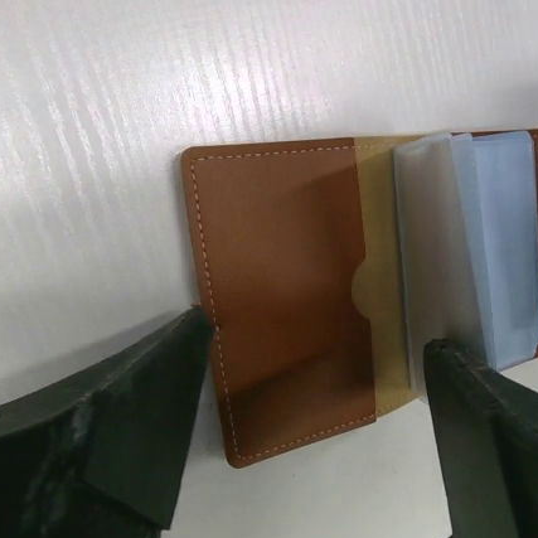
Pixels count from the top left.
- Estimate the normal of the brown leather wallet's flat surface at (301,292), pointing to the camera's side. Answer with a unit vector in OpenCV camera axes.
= x=0.35, y=0.10, z=-0.93
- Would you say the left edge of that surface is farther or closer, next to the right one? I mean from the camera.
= closer
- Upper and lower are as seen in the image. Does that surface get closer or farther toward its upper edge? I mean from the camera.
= closer
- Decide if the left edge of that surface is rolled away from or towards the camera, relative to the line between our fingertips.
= towards
